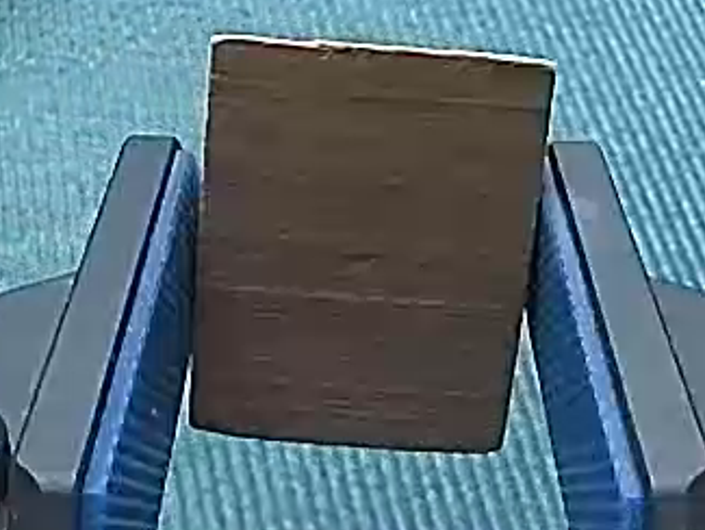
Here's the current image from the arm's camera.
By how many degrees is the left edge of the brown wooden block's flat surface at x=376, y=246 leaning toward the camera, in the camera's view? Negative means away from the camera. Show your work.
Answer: Normal (right, down, forward): (-0.04, 0.38, -0.93)
Result: -2
